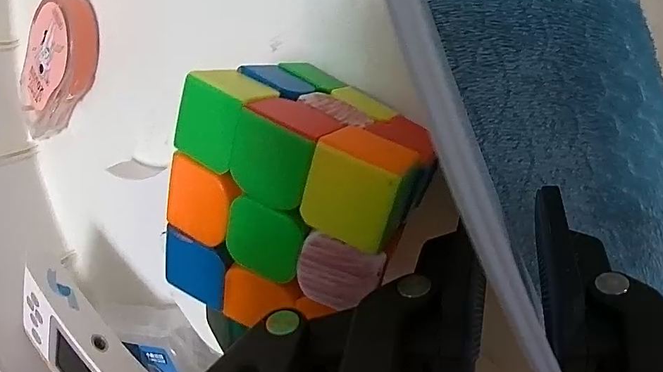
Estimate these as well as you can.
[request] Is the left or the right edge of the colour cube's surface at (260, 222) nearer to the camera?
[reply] Right
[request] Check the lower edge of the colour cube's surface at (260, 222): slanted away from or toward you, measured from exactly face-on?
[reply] Away
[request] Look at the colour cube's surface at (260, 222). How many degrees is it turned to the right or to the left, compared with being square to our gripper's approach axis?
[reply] 2 deg right
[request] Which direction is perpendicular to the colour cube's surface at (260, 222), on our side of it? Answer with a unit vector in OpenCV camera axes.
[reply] x=-0.36, y=0.28, z=-0.89
